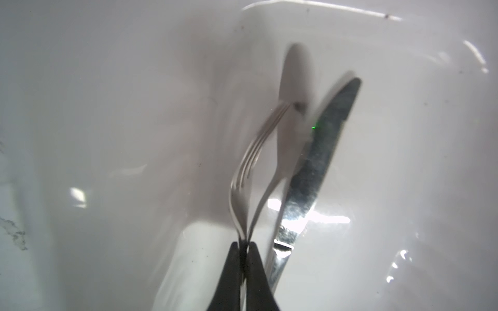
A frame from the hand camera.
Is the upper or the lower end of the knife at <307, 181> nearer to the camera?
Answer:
Upper
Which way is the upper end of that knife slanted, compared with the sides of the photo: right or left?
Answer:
Right
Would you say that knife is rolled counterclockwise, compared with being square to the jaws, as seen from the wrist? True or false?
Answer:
False
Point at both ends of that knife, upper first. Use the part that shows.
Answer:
<348, 75> and <266, 287>
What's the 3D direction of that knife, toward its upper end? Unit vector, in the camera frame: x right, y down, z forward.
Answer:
x=0.26, y=-0.91, z=-0.32
